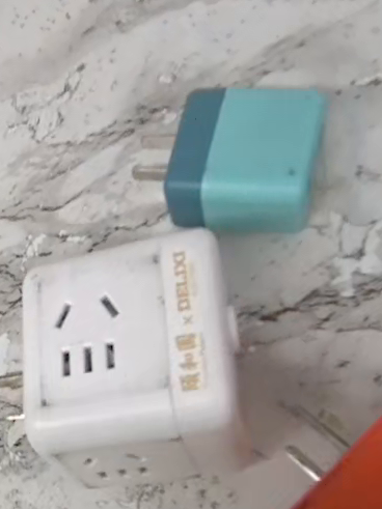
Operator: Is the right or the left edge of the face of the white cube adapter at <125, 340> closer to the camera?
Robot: right
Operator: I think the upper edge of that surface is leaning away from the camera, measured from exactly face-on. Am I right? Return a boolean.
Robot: true
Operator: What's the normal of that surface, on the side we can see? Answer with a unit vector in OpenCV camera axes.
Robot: (-0.17, -0.50, -0.85)
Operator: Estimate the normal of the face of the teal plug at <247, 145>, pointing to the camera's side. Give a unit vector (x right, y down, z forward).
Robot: (-0.16, -0.49, -0.86)
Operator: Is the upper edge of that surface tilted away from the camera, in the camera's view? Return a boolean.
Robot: true
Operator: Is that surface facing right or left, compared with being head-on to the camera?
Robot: left
